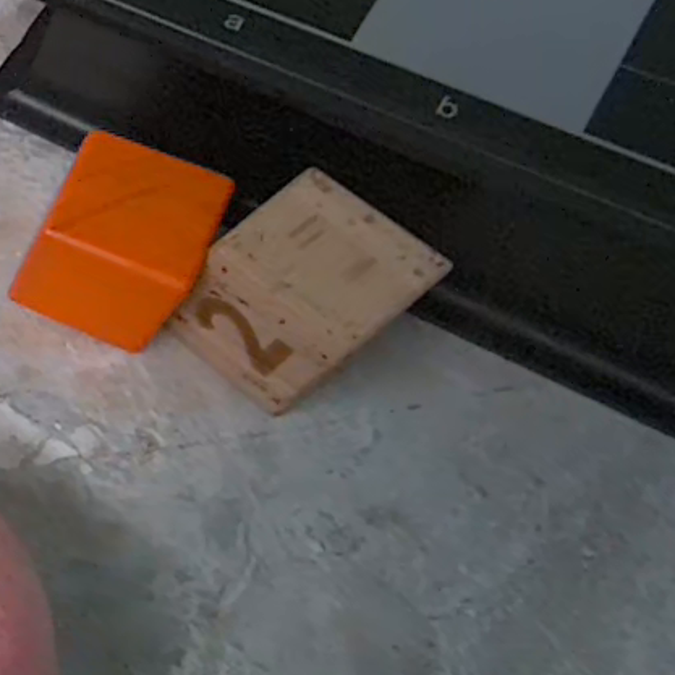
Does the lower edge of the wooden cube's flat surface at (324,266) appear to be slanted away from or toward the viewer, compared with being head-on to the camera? Toward the viewer
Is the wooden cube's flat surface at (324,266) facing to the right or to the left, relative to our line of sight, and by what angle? 27° to the right
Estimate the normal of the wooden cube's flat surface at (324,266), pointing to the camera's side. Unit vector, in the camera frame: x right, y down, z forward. [0.41, -0.45, -0.79]
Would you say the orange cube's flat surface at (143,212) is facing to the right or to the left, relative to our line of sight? To the right
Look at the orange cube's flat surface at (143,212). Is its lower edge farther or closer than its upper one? Closer
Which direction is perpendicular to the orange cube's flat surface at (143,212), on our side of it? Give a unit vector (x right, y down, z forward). [0.39, -0.41, -0.82]
